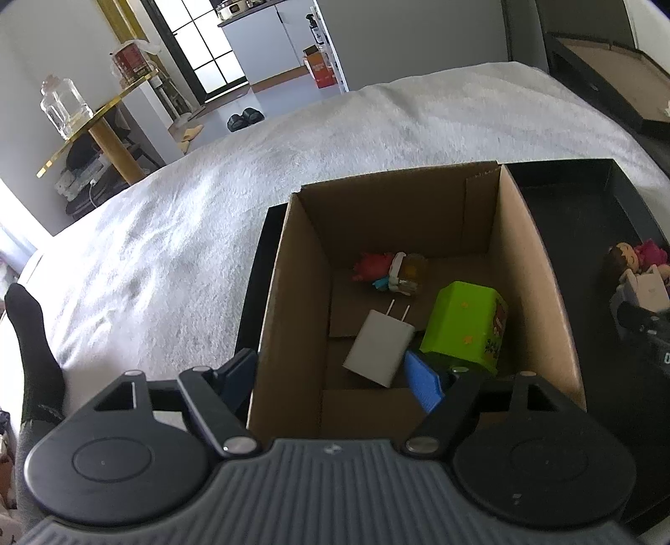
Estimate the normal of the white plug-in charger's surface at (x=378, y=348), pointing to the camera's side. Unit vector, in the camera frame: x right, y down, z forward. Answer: [-0.30, -0.43, -0.85]
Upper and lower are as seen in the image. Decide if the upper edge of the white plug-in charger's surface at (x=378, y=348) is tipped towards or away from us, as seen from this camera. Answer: Away
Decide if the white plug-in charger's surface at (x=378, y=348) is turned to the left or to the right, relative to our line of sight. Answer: Left
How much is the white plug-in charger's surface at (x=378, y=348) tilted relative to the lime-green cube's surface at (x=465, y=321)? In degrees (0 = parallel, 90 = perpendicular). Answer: 7 degrees
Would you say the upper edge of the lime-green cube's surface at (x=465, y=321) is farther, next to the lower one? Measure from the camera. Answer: Yes
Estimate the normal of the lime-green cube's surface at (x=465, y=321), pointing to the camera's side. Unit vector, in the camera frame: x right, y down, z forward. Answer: [-0.38, -0.48, -0.79]
